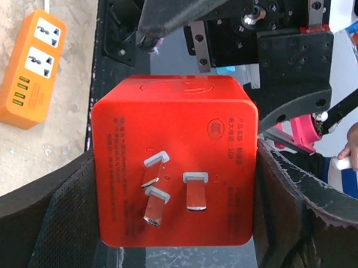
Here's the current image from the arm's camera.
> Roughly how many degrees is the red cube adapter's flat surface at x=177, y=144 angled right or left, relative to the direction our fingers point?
2 deg right
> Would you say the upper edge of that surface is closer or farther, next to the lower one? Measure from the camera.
closer
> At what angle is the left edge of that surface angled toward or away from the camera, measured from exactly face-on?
2 deg away
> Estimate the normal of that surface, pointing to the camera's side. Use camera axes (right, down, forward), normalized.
(-0.03, 0.28, -0.96)
